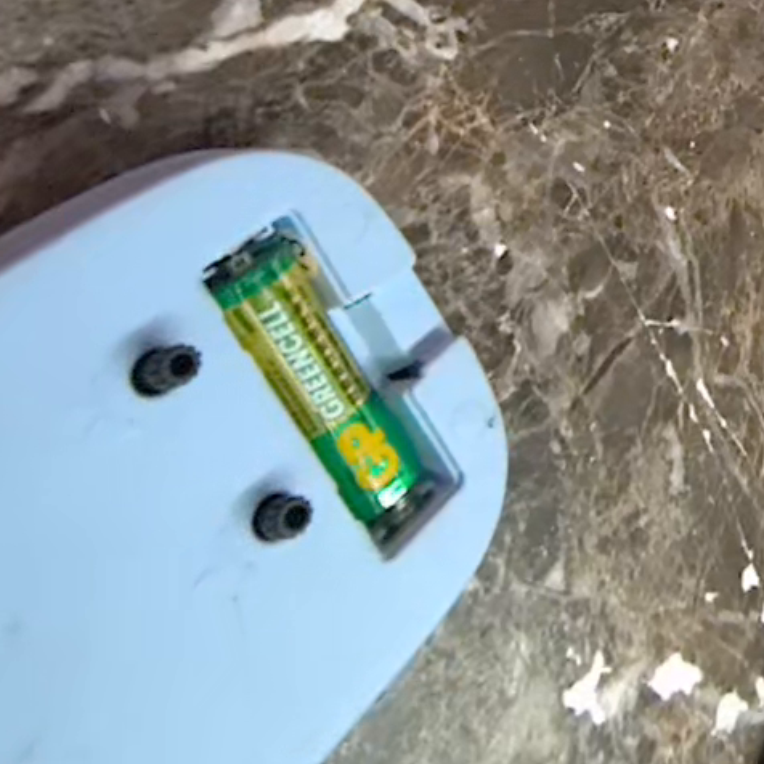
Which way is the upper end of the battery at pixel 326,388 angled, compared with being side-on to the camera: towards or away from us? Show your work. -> Ends: upper 239,244; lower 414,531
Axis, lower to upper (right, down, forward): [-0.52, -0.80, -0.30]
Result: Towards
